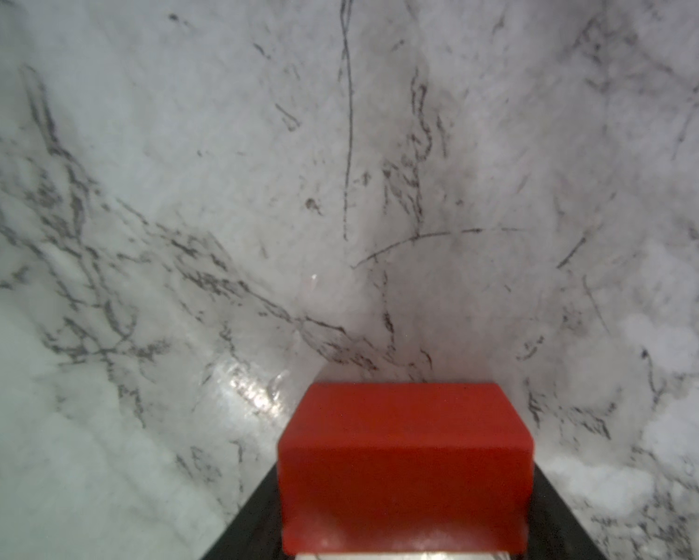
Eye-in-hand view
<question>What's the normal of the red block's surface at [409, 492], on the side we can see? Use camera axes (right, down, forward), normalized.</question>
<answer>x=-0.16, y=0.11, z=-0.98</answer>
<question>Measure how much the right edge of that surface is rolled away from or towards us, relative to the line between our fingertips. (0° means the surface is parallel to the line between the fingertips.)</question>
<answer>towards by 1°</answer>
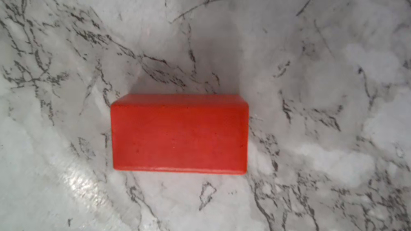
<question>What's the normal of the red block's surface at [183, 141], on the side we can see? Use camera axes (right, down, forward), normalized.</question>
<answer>x=0.02, y=0.23, z=-0.97</answer>
